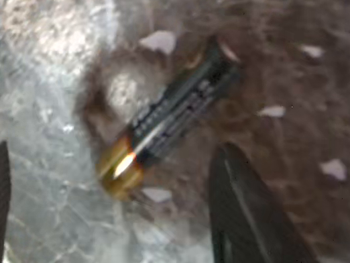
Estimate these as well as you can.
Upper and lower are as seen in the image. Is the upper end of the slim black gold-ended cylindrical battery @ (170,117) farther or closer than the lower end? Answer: closer
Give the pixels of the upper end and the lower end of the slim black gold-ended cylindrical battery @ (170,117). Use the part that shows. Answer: (233,52) and (103,187)
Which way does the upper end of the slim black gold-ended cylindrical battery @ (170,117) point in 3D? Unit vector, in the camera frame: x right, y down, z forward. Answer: (0.70, -0.61, -0.37)
